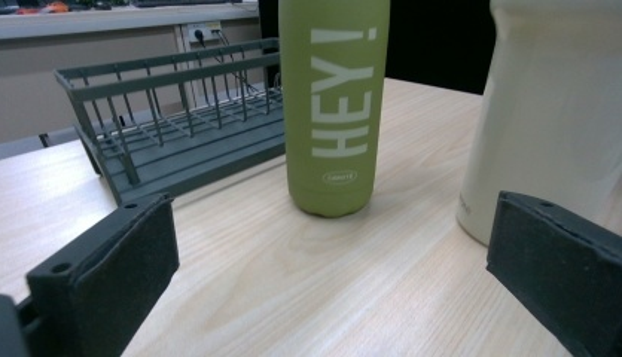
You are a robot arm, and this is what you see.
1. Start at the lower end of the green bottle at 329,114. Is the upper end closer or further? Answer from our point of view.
Closer
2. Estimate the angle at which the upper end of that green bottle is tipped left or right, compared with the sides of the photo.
Right by 3 deg
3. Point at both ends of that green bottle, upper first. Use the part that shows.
335,0 and 324,216
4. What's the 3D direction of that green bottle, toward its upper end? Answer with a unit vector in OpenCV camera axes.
(0.02, -0.85, -0.52)
